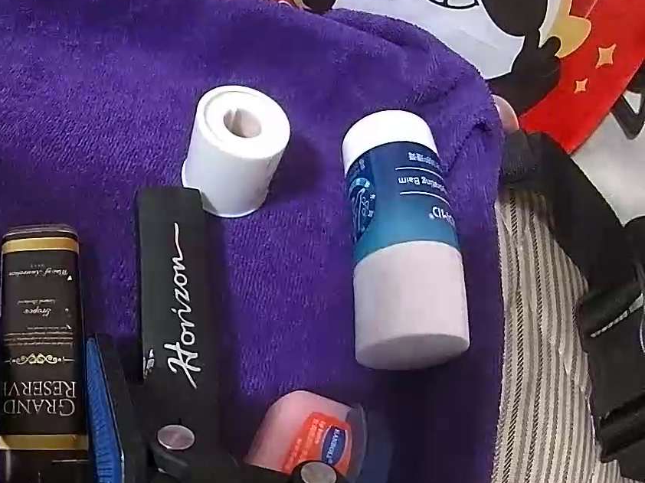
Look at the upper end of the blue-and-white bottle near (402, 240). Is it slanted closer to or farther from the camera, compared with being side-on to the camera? Farther from the camera
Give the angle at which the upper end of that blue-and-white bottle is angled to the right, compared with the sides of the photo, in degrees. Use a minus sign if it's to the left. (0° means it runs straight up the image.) -6
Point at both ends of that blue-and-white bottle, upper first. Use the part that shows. (379, 111) and (407, 370)
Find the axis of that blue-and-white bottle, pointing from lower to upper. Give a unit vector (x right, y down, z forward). x=-0.03, y=-0.87, z=0.50
